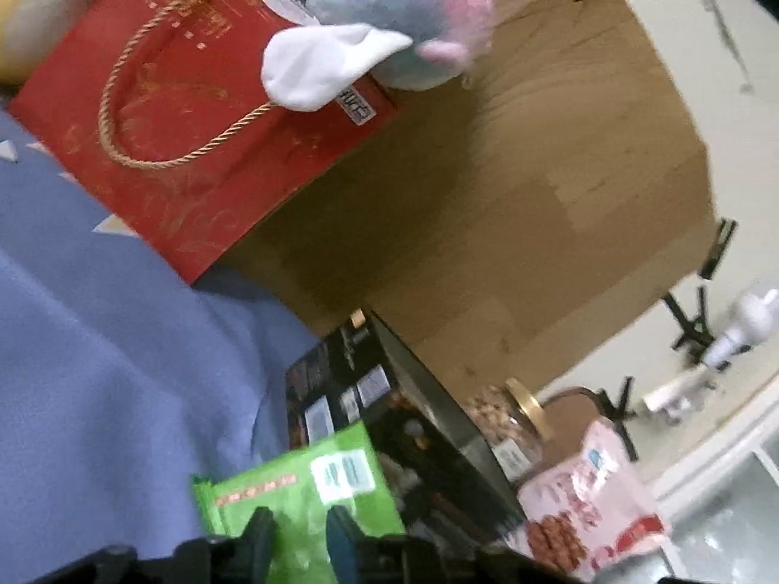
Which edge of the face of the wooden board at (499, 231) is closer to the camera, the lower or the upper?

upper

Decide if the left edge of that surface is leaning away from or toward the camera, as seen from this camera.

toward

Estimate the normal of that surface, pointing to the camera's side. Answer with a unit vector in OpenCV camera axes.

[0.16, 0.42, -0.89]

